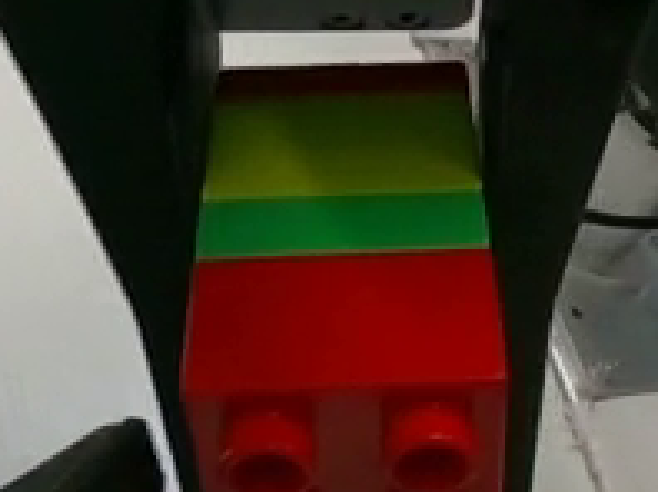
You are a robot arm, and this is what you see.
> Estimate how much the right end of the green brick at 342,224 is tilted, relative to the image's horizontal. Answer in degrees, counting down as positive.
-2
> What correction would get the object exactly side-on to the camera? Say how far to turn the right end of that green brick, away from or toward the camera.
turn it away from the camera by 3°
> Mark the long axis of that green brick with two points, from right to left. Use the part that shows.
486,219 and 196,229
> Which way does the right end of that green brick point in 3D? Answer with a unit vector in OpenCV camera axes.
[1.00, -0.04, -0.07]
